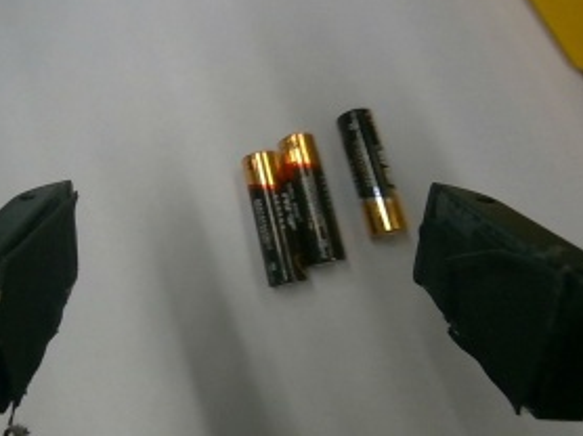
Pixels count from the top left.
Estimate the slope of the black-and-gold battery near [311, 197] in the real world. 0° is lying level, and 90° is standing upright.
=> 0 deg
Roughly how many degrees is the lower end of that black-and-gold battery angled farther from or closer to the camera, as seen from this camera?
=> closer by 12 deg
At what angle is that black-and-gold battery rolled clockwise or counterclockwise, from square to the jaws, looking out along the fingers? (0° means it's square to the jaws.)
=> CCW by 15 deg
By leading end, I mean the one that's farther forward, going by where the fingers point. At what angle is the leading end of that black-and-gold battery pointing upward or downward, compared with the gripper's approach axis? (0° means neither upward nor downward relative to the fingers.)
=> up by 55 deg
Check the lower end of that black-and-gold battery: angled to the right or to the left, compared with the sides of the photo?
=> right
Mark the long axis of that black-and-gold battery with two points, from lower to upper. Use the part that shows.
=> [330, 262] and [292, 134]
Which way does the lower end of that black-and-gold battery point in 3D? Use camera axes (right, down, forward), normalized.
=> [0.25, 0.95, -0.17]
